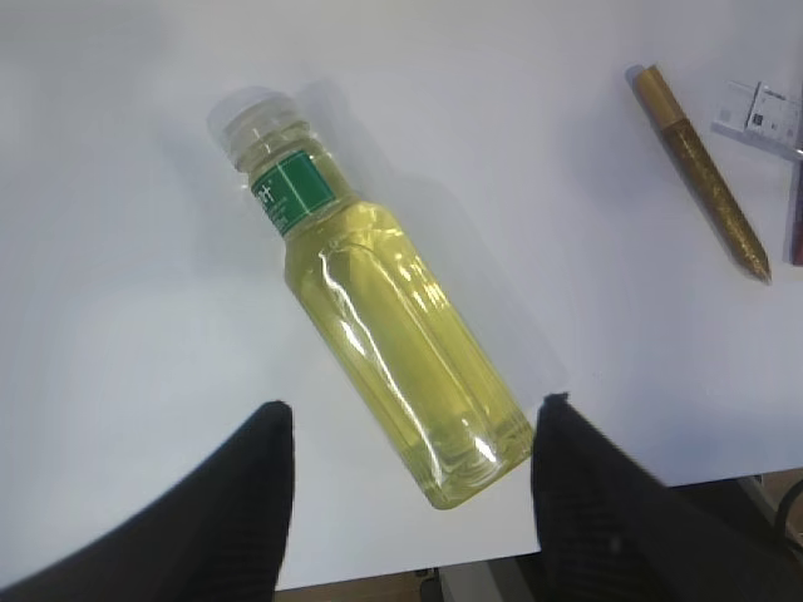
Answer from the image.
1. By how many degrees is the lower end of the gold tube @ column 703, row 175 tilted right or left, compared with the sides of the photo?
31° right
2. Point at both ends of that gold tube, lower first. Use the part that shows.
column 767, row 283 and column 641, row 71
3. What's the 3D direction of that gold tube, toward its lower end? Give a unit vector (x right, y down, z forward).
(0.52, 0.85, 0.06)
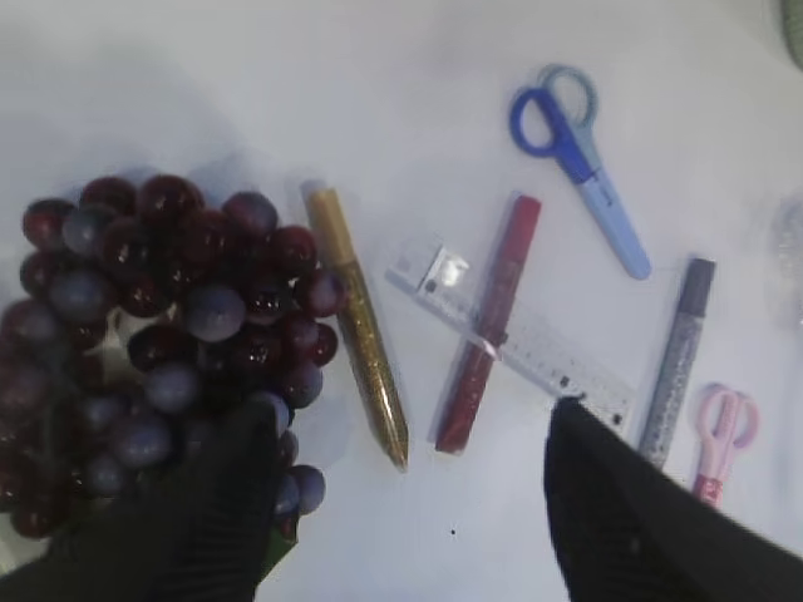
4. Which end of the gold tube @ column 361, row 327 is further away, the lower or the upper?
lower
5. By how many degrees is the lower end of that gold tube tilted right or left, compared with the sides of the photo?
16° right
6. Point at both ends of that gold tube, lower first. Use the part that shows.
column 402, row 470 and column 322, row 188
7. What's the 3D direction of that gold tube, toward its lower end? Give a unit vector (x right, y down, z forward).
(0.25, 0.94, 0.22)
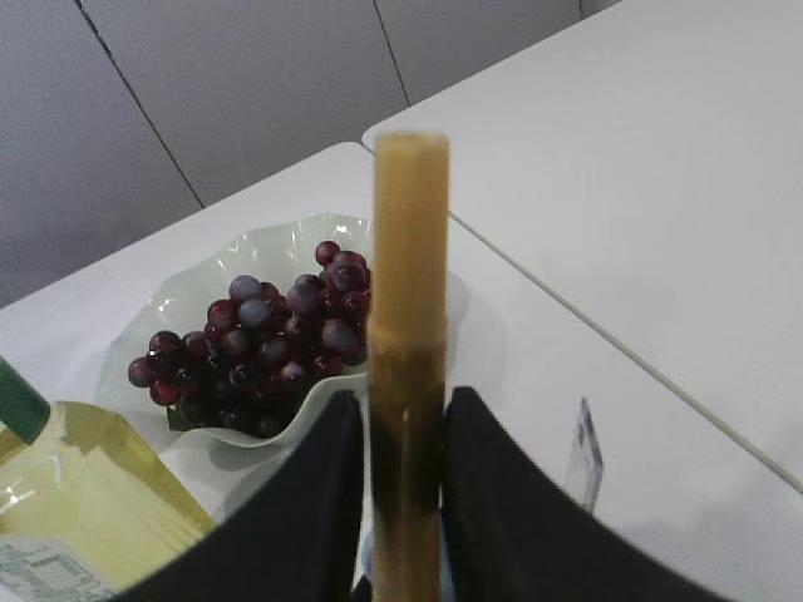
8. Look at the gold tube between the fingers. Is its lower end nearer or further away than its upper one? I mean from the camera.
further away
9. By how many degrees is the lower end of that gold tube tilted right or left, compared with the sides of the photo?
1° left
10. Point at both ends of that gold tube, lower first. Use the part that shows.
column 402, row 601 and column 409, row 134
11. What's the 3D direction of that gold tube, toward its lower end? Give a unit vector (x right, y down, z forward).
(-0.01, 0.93, 0.36)
